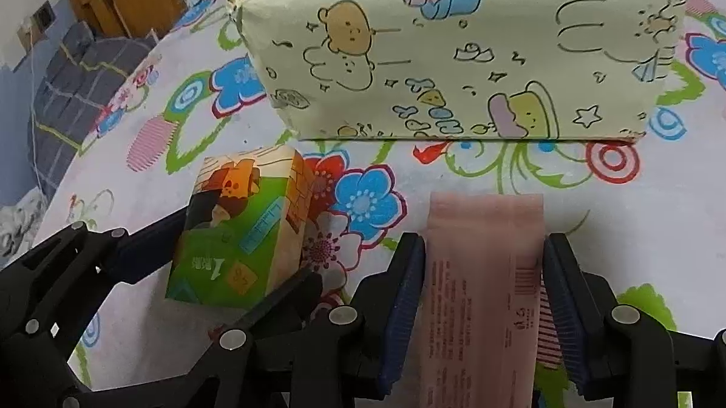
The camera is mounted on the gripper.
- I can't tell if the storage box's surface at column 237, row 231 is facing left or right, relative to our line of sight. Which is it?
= Left
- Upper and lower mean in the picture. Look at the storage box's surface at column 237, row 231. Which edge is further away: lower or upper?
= The upper edge
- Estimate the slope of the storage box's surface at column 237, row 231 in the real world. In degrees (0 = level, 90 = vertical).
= 6 deg
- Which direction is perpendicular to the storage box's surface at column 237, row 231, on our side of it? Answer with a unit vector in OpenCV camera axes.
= x=-0.19, y=-0.47, z=-0.86
